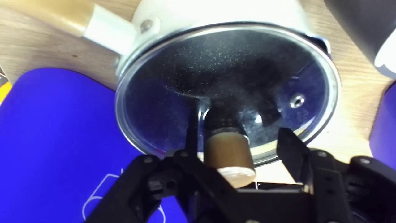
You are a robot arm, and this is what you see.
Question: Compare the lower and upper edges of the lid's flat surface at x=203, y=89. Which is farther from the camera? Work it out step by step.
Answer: Normal (right, down, forward): x=0.11, y=0.67, z=-0.74
Result: Lower

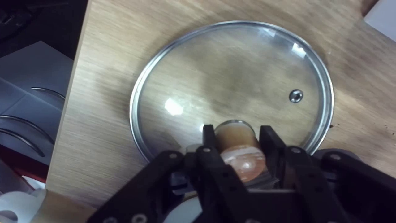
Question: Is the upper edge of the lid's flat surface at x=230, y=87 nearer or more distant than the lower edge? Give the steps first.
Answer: Normal (right, down, forward): x=0.04, y=0.50, z=-0.86
Result: Nearer

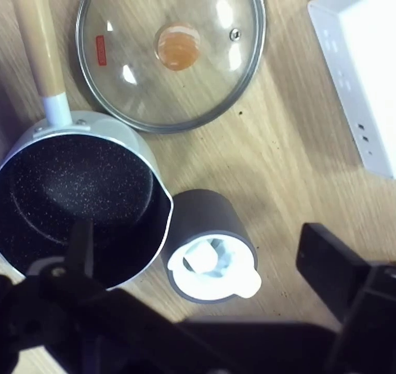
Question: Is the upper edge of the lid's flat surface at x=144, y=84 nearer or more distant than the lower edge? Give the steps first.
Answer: Normal (right, down, forward): x=0.22, y=0.40, z=-0.89
Result: Nearer

